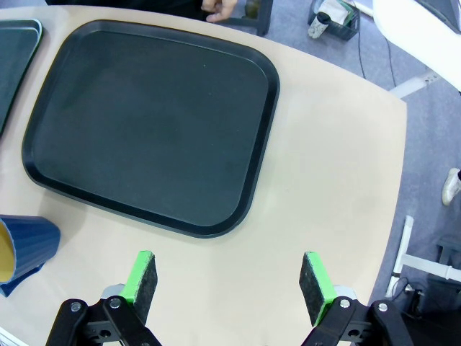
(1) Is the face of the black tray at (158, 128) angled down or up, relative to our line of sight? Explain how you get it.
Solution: Normal (right, down, forward): [0.09, -0.08, -0.99]
Result: Up.
